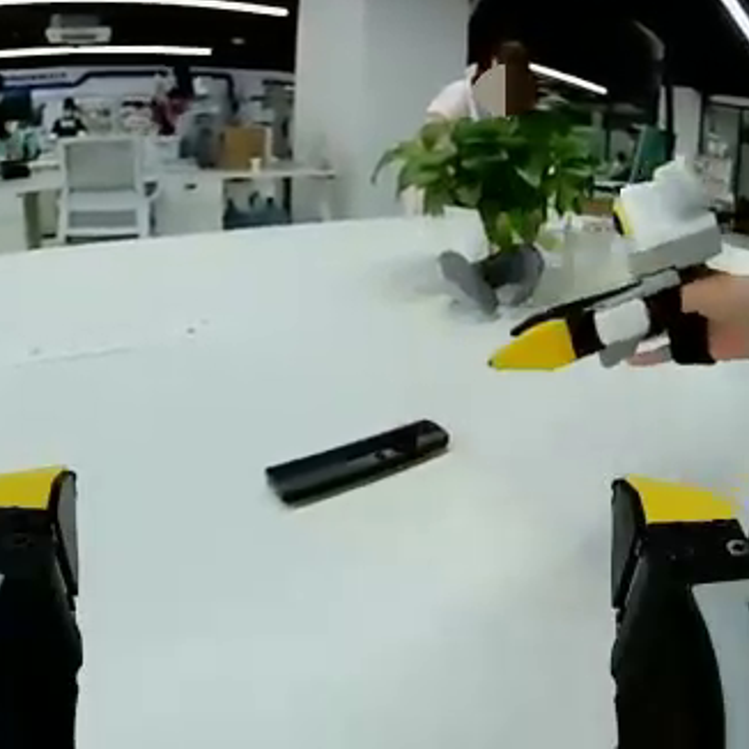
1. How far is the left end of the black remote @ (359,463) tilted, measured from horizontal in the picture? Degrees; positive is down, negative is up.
19
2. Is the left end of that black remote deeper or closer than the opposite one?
Closer.
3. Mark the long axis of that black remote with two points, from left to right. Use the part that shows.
(271,490) and (446,430)
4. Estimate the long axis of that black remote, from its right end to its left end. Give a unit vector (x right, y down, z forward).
(-0.84, 0.23, -0.49)
